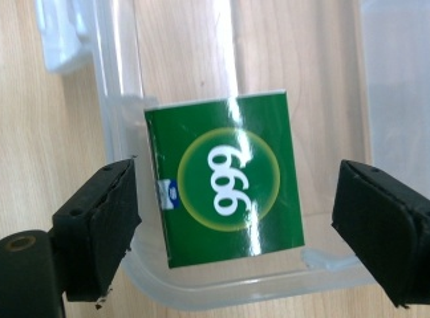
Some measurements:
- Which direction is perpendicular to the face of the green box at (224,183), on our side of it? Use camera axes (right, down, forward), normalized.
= x=0.12, y=0.03, z=-0.99
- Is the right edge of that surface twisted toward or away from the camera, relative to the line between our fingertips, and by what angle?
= 5° away from the camera
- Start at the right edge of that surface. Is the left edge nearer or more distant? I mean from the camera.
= Nearer
